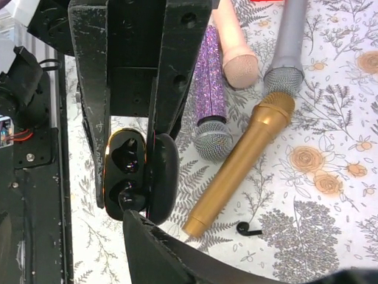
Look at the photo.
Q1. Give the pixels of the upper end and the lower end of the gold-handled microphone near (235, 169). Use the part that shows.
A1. (286, 94) and (189, 234)

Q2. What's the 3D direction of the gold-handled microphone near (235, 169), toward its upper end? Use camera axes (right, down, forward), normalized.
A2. x=0.52, y=-0.77, z=0.36

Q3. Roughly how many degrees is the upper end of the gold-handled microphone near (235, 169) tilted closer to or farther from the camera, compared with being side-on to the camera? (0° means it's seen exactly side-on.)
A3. 22 degrees farther from the camera.

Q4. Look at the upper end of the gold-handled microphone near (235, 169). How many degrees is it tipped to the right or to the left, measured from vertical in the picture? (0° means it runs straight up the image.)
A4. 35 degrees to the right.

